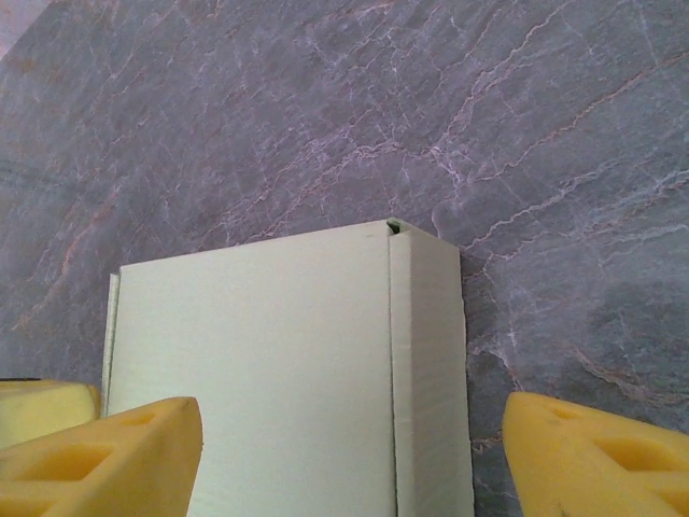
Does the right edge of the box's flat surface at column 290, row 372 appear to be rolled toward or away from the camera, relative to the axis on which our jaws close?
Toward.
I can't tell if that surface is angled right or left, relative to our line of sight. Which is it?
Left.
